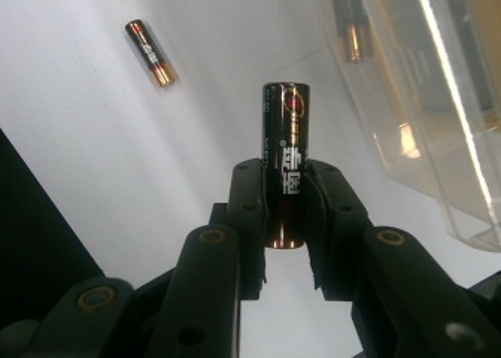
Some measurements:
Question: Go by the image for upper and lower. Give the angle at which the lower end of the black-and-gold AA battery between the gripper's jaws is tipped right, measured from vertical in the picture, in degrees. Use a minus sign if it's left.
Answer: 0

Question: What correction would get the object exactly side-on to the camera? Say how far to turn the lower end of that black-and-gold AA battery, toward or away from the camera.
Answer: Turn it toward the camera by 6°.

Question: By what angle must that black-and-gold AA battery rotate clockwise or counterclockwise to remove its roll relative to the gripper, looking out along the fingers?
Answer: Turn it clockwise by 1°.

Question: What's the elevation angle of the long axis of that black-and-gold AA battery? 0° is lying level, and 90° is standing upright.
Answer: 3°.

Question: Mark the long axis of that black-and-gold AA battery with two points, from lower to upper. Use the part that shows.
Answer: (285, 248) and (286, 82)

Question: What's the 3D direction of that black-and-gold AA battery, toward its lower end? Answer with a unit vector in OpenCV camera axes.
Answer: x=0.01, y=0.99, z=0.14

